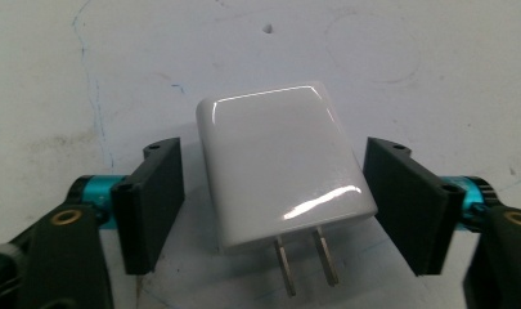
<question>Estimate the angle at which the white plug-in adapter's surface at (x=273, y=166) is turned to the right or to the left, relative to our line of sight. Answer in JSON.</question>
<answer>{"direction": "right", "degrees": 8}</answer>
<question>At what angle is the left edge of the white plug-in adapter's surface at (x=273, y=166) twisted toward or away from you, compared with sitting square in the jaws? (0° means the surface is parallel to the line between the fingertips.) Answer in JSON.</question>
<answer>{"direction": "toward", "degrees": 3}</answer>
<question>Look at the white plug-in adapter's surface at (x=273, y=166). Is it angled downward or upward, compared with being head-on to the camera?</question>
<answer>Up</answer>
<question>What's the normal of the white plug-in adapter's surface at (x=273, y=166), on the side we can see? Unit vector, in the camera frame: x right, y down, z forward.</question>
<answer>x=0.09, y=-0.41, z=-0.91</answer>
